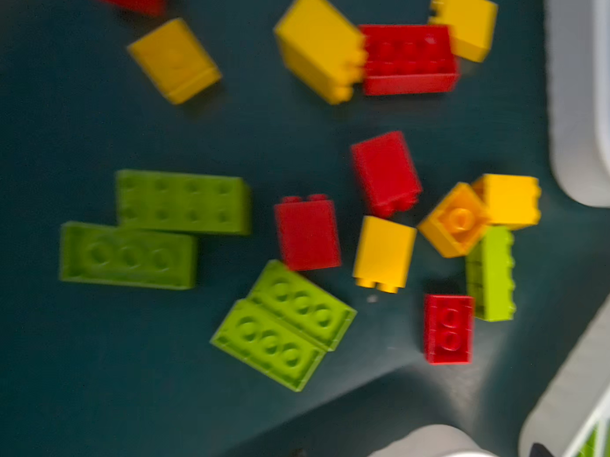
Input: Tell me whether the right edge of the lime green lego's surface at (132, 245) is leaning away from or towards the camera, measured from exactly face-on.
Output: towards the camera
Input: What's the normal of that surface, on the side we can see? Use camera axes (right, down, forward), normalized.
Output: [-0.18, -0.06, -0.98]
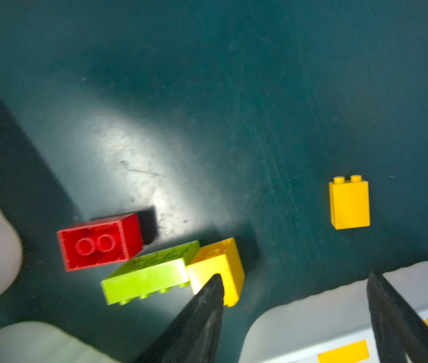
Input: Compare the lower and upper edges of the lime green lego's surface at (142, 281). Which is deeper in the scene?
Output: the lower edge
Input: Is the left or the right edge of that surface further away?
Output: the left edge
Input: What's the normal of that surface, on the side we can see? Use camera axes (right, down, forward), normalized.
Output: [-0.30, 0.15, -0.94]
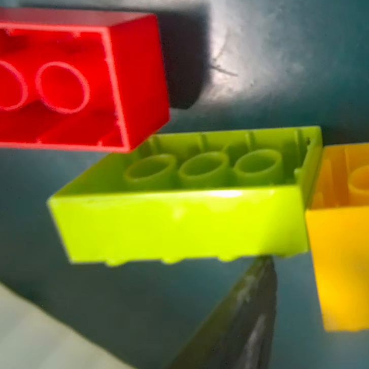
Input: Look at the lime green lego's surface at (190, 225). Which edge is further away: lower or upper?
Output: the lower edge
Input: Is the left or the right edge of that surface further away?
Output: the left edge
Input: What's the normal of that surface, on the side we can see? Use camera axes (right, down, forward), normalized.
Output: [-0.41, 0.55, -0.72]
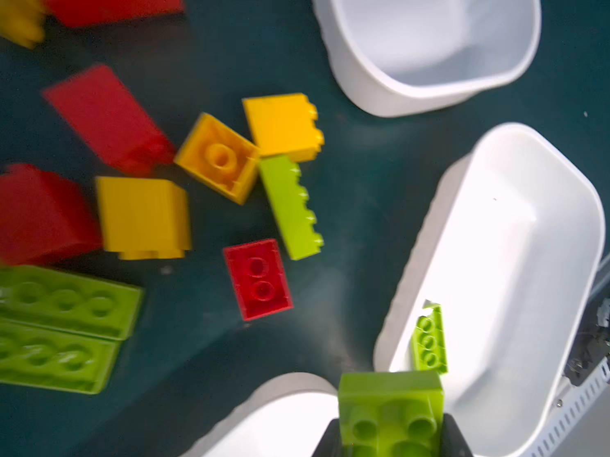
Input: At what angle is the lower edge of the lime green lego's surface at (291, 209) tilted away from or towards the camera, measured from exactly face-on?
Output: towards the camera by 5 deg
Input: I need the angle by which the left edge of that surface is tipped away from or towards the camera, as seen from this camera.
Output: towards the camera by 2 deg
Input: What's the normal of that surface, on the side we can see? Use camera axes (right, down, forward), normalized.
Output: [0.08, -0.04, -1.00]
